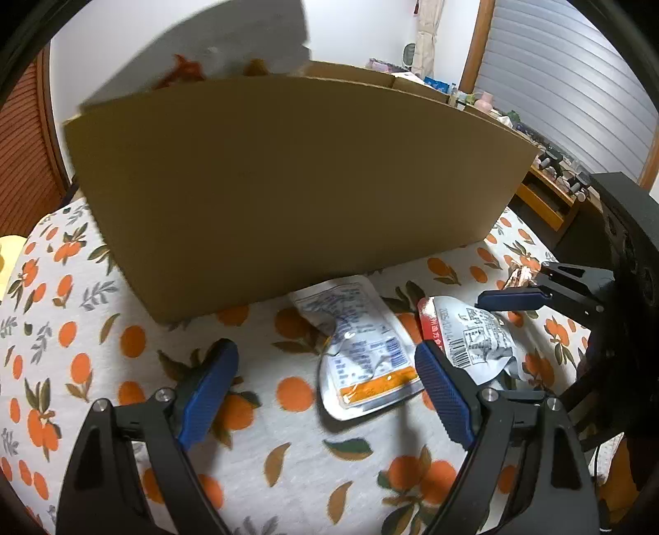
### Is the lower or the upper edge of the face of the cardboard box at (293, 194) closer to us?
Upper

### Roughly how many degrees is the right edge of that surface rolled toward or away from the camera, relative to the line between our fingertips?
Away by 23°

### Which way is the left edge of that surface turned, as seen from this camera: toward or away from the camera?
Toward

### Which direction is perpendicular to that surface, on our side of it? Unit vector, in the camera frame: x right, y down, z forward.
[0.40, 0.76, -0.52]

